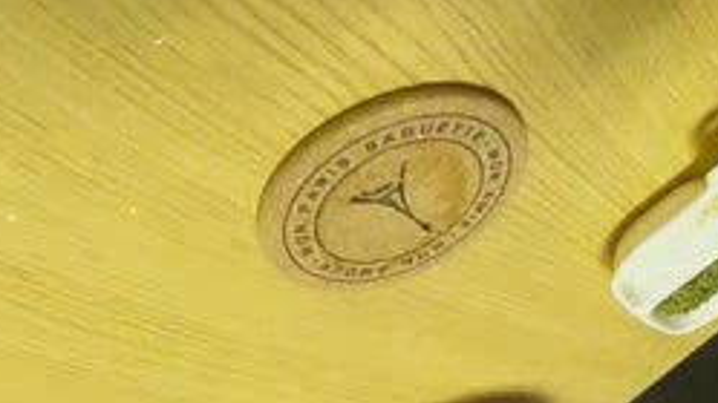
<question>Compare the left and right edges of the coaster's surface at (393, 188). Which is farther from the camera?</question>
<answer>Right.</answer>
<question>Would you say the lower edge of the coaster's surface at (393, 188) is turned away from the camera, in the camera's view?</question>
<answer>Yes.</answer>
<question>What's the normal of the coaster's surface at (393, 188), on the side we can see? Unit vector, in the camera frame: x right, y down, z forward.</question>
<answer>(0.46, 0.68, -0.57)</answer>
